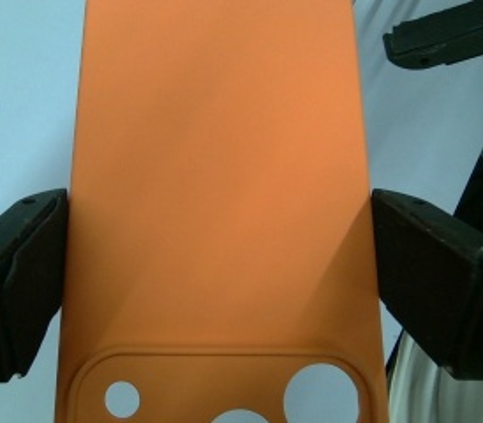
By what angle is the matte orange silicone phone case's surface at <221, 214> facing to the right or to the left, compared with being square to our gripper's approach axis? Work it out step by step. Normal (right, down, forward): (0.13, -0.15, -0.98)
Fingers: (-0.12, -0.30, 0.95)
Result: 0°
